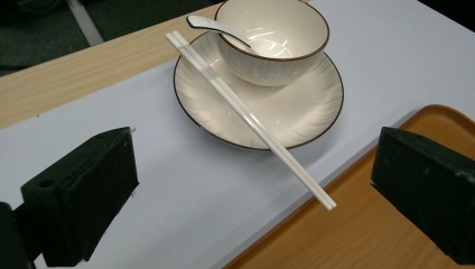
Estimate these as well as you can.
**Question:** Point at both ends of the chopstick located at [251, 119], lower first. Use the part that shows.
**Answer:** [332, 208] and [169, 31]

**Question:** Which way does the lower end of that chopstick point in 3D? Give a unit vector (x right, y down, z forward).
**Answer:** [0.61, 0.71, -0.36]

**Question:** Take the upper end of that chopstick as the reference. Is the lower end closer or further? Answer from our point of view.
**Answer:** Closer

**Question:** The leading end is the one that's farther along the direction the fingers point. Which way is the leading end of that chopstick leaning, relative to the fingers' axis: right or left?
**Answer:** Left

